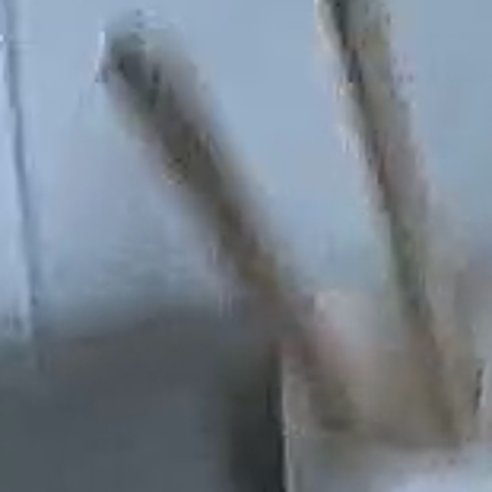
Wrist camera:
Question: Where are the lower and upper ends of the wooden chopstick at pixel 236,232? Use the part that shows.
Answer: 357,433 and 118,30

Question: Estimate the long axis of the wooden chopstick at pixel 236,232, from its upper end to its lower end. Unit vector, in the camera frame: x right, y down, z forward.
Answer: [0.36, 0.60, 0.71]

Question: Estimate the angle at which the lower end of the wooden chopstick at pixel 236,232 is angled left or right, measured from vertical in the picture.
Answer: right by 31°

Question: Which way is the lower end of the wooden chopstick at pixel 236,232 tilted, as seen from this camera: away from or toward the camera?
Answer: away

